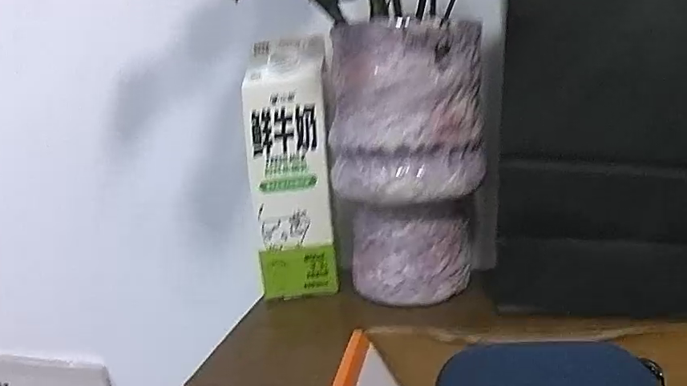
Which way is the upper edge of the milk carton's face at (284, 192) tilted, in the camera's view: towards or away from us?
Towards.
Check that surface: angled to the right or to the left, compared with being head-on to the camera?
Left.
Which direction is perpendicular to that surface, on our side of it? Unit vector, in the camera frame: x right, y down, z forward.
[-0.07, 0.23, -0.97]
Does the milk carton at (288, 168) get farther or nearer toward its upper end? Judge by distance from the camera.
Nearer.
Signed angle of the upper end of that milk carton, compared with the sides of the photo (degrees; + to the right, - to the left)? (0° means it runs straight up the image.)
-5
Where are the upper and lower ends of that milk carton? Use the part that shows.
(281, 38) and (302, 298)
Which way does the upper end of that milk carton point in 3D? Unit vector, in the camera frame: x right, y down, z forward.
[-0.09, -0.97, -0.21]
